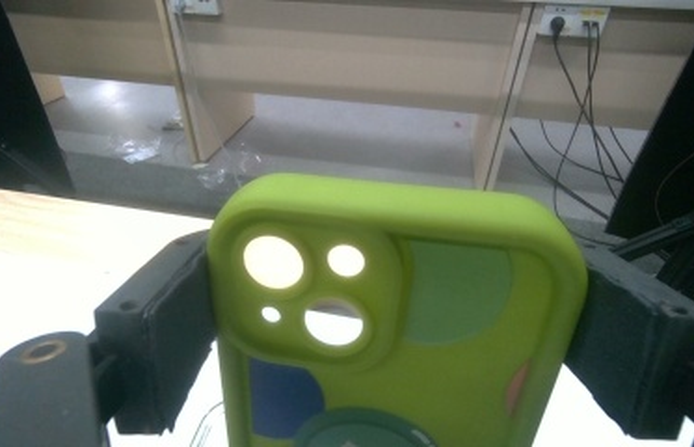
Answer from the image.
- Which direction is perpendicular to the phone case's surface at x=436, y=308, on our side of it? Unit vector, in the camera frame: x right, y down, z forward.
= [-0.08, 0.29, -0.95]
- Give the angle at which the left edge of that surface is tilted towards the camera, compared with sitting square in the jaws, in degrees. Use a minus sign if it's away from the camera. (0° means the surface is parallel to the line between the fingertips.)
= -6
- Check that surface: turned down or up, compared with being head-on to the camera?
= Down.
